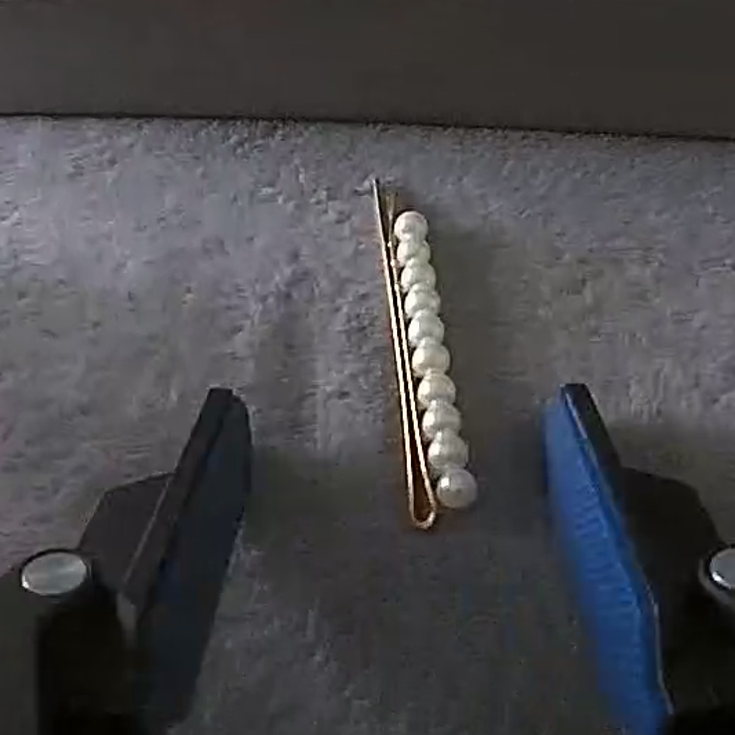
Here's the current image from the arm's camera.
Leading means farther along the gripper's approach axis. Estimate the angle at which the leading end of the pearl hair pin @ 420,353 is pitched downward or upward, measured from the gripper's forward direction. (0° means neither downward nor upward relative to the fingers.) upward by 31 degrees
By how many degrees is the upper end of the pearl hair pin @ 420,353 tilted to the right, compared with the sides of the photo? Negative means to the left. -9
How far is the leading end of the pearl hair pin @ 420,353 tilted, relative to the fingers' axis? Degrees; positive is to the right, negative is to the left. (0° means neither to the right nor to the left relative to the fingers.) -7
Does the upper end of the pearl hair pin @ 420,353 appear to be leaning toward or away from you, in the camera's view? away from me
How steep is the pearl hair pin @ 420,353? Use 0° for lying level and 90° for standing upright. 1 degree
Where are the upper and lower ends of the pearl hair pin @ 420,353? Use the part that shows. 393,179 and 446,526
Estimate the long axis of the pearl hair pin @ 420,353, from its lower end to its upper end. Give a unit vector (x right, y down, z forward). x=-0.09, y=-0.83, z=0.55
